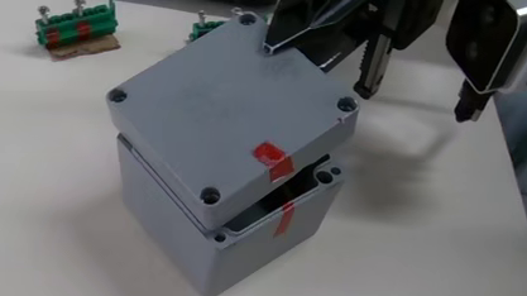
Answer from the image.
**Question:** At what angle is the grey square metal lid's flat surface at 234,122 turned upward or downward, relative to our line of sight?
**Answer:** Up by 43°.

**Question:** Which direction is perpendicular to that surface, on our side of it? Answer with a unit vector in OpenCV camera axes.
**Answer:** (0.09, -0.64, -0.76)

